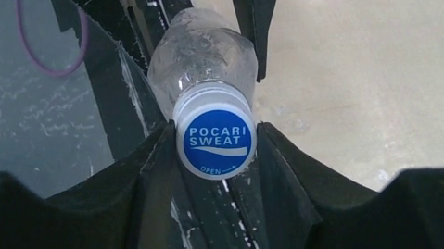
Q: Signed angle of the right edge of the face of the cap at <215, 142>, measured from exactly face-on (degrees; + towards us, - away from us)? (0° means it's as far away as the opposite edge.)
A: -7
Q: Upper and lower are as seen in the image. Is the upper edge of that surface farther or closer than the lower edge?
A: closer
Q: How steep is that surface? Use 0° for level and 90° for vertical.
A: 30°
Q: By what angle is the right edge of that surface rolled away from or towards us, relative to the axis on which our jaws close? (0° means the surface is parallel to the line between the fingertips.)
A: away from us by 6°
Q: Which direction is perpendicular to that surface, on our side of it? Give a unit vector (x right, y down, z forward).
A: [0.12, 0.37, -0.92]
